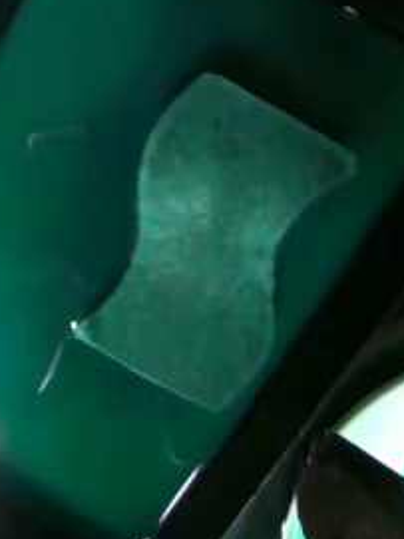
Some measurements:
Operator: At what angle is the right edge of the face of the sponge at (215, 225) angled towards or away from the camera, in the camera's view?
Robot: Away from the camera by 4°
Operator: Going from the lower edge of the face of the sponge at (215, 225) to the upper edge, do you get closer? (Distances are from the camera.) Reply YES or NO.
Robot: YES
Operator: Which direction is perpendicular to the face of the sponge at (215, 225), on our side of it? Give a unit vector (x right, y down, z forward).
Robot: (0.05, 0.26, -0.96)
